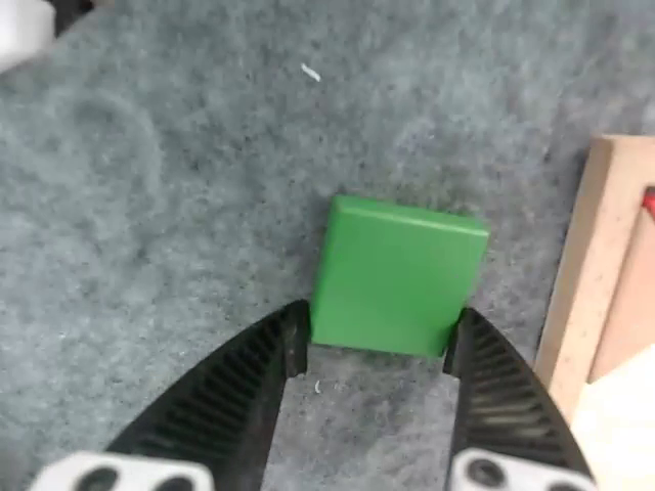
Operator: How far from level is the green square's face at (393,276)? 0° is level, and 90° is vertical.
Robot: 5°
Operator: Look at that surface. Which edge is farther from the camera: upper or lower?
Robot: Lower
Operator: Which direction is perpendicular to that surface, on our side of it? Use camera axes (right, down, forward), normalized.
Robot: [0.01, 0.44, -0.90]
